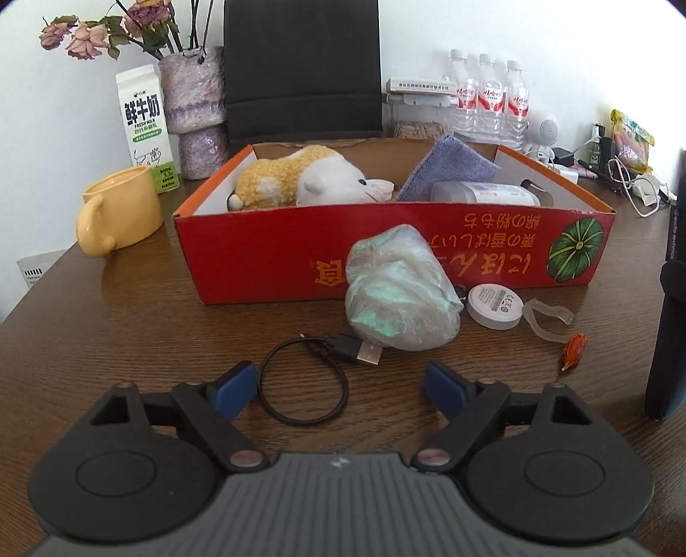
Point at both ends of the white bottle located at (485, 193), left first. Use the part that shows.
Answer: (429, 191) and (541, 197)
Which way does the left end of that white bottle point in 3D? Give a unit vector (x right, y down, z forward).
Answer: [-1.00, 0.06, -0.07]
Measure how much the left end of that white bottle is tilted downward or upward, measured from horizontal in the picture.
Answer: 3° upward
